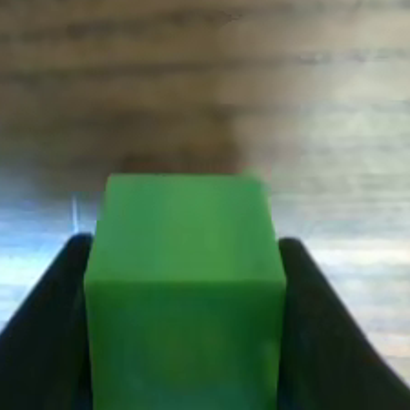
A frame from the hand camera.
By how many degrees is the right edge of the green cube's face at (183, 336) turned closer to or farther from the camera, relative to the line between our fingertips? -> 2° farther
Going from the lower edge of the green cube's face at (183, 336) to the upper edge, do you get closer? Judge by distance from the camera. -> yes
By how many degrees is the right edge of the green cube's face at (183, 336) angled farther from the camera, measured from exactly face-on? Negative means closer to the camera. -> 2
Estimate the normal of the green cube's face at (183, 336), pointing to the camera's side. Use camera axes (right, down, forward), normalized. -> [0.06, 0.41, -0.91]
